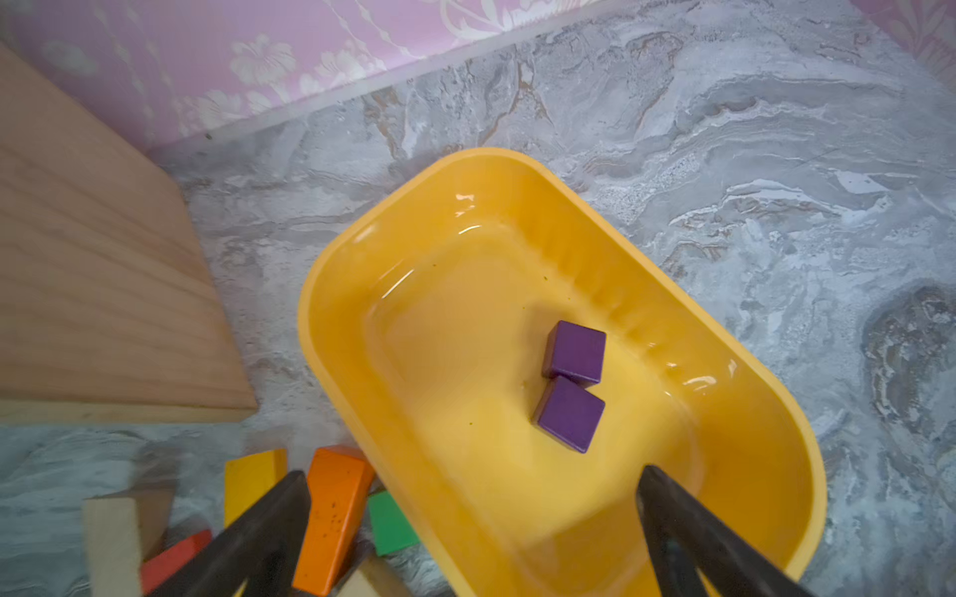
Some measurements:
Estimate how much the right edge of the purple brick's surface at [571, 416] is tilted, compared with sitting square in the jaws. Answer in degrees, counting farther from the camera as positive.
0
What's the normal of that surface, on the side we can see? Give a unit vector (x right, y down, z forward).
(0.00, -0.33, -0.95)
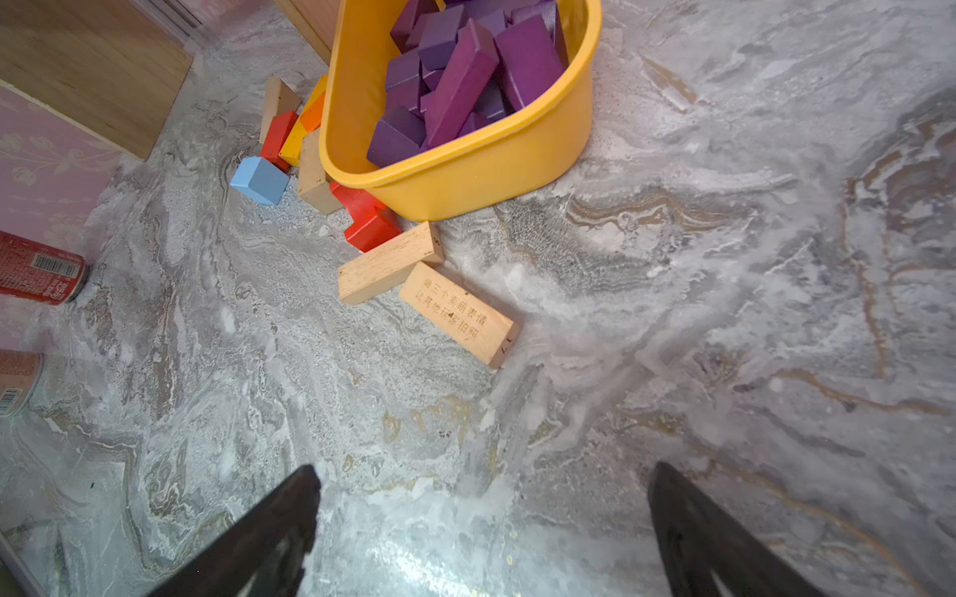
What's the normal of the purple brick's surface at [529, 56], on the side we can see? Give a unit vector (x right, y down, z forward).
(0.05, 0.13, -0.99)
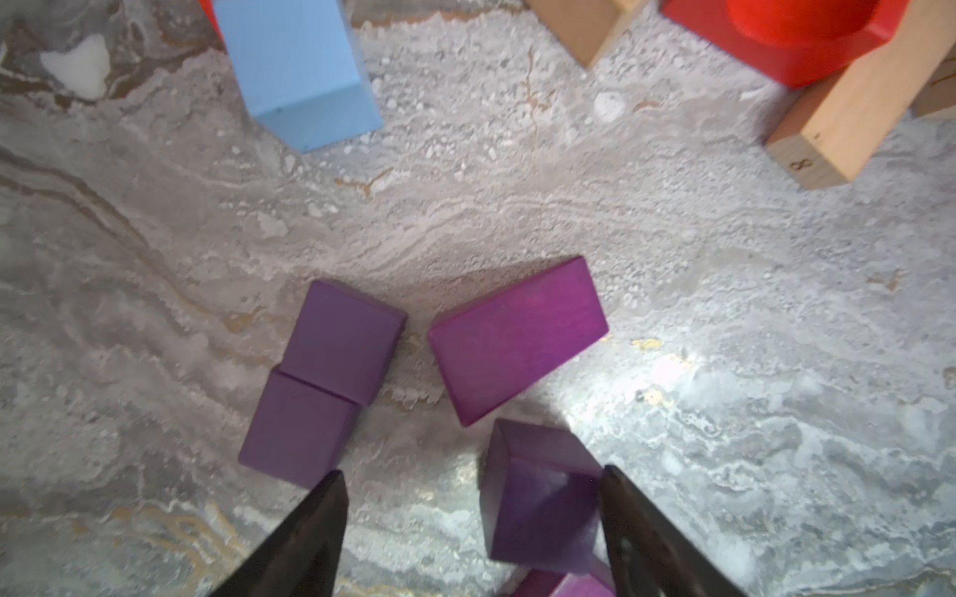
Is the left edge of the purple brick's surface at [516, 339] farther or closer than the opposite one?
closer
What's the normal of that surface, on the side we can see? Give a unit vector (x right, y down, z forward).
(0.42, -0.04, -0.91)
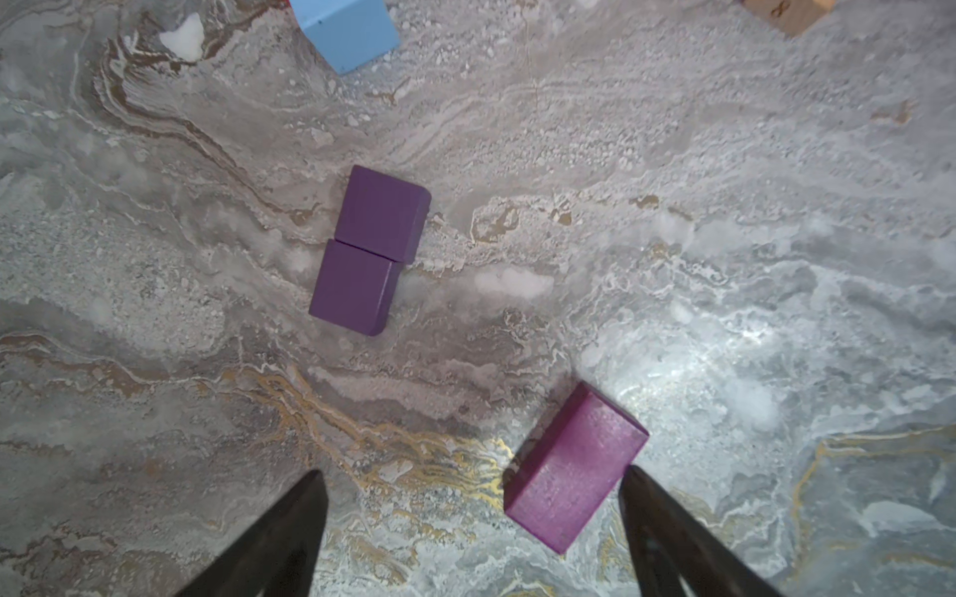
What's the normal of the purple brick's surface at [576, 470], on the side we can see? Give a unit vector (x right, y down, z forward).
(-0.06, 0.09, -0.99)
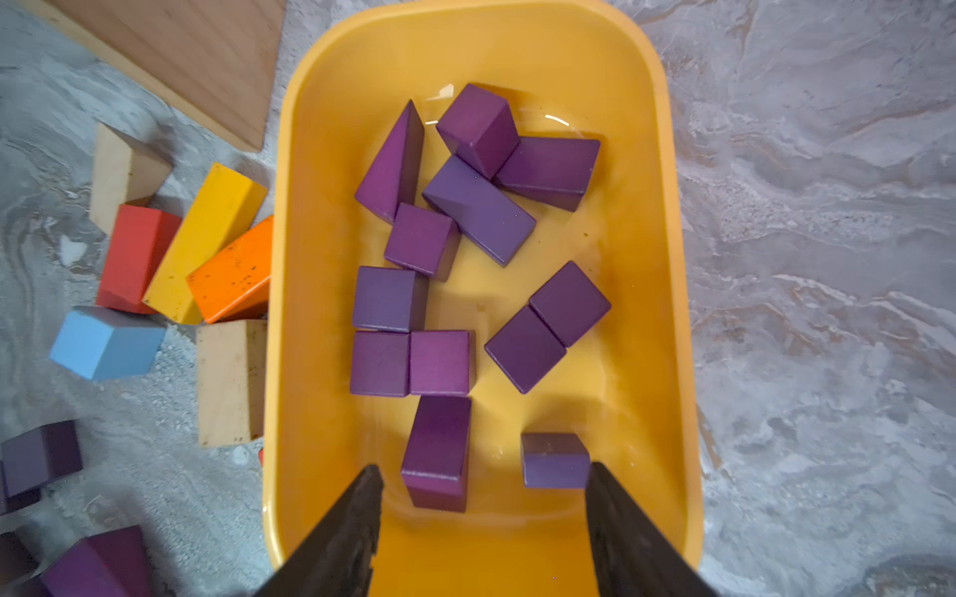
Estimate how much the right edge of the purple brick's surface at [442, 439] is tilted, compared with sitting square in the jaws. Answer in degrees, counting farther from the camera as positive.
1
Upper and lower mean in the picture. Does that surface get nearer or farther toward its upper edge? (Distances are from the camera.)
farther
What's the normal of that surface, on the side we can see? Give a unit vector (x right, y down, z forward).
(0.03, -0.73, -0.69)
